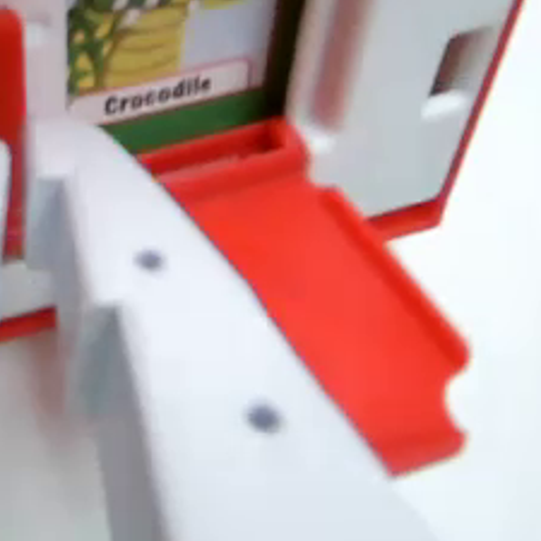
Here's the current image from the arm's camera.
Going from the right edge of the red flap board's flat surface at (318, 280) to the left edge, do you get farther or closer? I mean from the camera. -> closer
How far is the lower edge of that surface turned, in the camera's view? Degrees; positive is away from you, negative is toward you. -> -35
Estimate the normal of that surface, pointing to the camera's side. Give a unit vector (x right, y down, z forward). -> x=0.12, y=-0.57, z=-0.81
